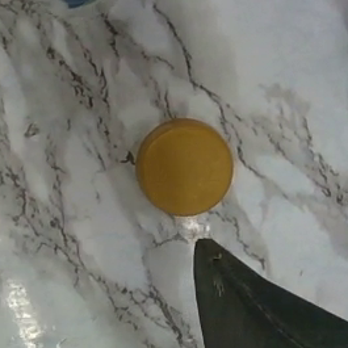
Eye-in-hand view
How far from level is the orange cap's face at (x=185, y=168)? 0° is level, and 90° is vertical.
2 degrees
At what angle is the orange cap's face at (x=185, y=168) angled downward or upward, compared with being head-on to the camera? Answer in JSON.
{"direction": "down", "degrees": 10}
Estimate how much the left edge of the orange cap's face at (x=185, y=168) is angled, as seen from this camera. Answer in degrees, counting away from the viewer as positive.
-7
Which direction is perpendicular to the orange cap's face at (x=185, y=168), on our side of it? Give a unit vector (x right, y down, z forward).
(0.10, 0.18, -0.98)
